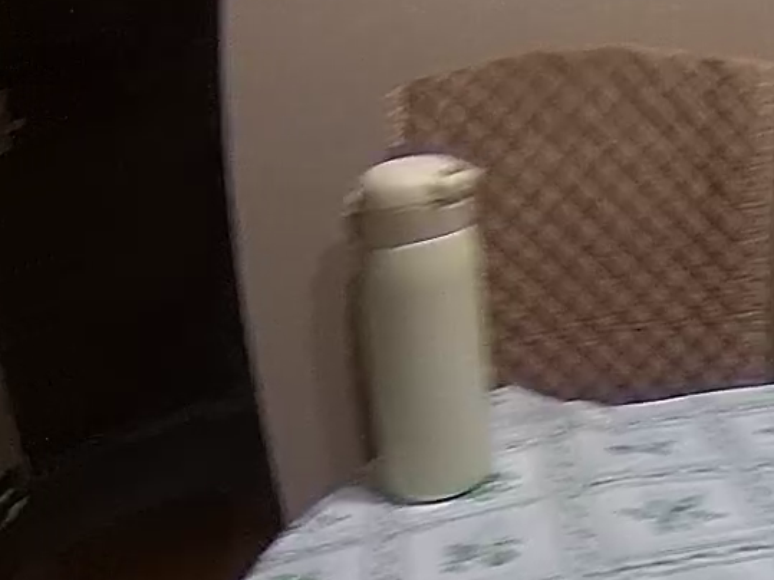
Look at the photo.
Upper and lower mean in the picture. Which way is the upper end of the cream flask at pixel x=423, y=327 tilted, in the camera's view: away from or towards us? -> Towards.
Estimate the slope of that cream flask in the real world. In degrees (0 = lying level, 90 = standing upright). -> 86 degrees.
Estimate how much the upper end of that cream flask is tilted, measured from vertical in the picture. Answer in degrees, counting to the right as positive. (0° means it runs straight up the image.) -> -2
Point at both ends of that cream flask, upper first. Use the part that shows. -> x=423, y=153 and x=434, y=503
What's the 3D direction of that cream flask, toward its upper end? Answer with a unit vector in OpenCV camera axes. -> [-0.09, -0.97, -0.23]
